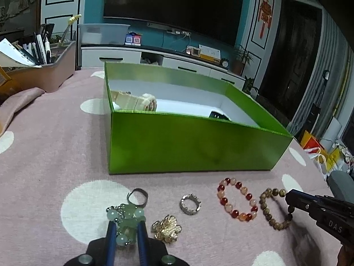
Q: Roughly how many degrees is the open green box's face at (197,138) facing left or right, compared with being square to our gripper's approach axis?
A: right by 9°
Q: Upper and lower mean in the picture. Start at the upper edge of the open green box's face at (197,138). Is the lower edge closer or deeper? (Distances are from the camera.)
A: deeper
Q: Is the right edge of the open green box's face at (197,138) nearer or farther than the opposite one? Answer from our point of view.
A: farther
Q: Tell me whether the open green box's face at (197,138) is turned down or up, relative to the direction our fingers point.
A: down
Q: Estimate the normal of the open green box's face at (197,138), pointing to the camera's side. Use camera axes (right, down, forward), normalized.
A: (0.33, 0.58, -0.75)
